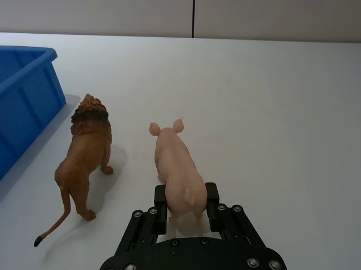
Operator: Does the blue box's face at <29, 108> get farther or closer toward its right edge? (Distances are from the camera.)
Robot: Farther
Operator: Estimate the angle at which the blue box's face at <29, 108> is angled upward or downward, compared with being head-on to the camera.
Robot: Down by 9°
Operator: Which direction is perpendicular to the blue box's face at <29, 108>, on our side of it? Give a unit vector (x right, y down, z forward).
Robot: (0.99, 0.13, -0.01)
